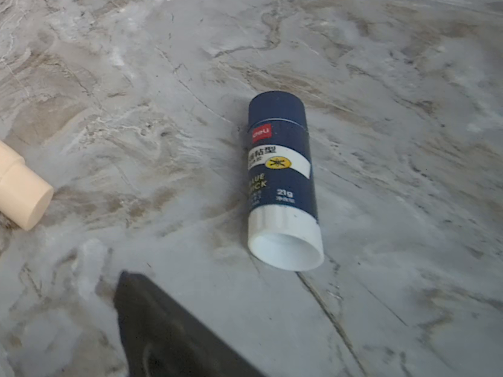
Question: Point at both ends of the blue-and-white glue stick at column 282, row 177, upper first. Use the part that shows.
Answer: column 274, row 90 and column 290, row 270

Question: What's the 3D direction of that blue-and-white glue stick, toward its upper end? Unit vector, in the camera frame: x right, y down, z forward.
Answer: (0.03, -0.76, 0.65)

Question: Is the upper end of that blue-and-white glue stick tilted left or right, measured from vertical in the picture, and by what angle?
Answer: 5° left

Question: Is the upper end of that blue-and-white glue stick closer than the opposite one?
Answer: no

